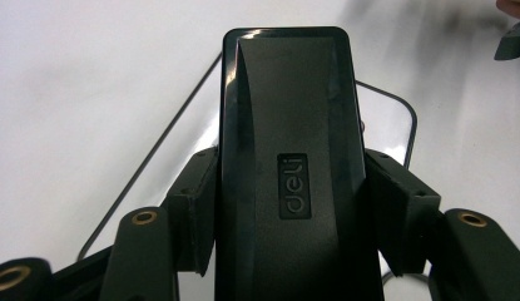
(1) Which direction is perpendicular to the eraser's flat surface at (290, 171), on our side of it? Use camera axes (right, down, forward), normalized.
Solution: (0.01, -0.29, -0.96)
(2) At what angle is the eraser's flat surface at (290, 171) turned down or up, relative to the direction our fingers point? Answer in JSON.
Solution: {"direction": "up", "degrees": 34}
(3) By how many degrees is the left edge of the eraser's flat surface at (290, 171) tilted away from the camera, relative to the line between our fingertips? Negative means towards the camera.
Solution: -2
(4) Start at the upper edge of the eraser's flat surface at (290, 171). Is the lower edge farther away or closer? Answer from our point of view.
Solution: Closer
